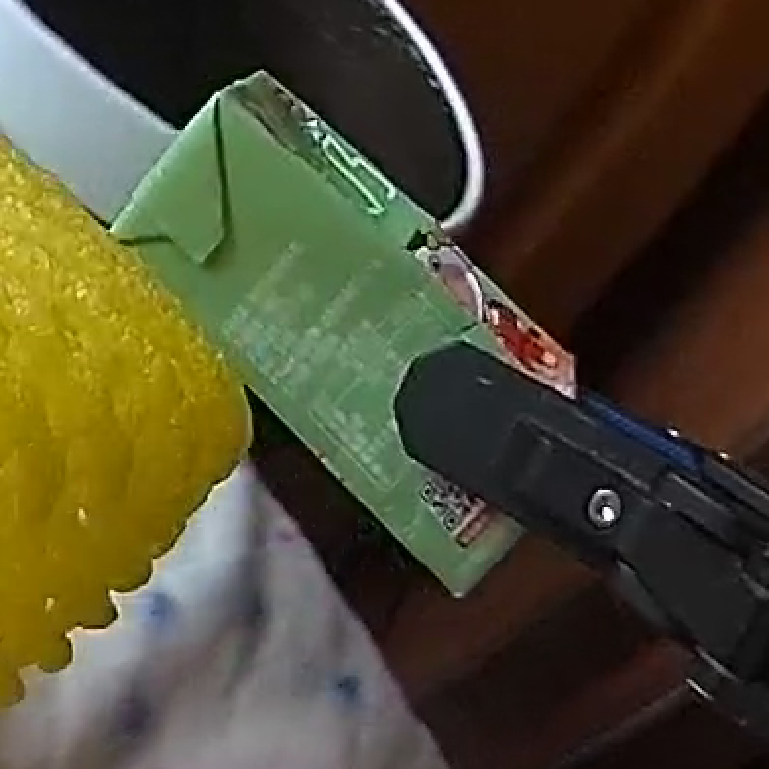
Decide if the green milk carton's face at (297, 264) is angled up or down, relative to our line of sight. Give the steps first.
Normal (right, down, forward): [0.04, 0.27, -0.96]
Result: down
